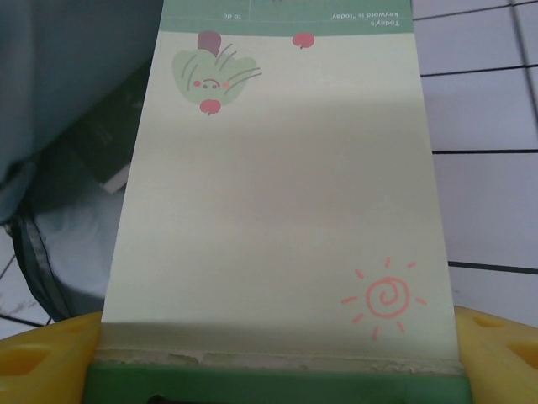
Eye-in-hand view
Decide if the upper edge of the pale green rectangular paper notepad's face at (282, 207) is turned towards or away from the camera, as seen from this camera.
Away.
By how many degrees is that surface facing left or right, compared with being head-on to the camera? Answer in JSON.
{"direction": "left", "degrees": 1}
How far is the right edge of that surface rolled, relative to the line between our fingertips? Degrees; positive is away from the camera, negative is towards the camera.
-1
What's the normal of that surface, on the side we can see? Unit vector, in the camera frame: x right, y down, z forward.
x=-0.04, y=-0.39, z=-0.92
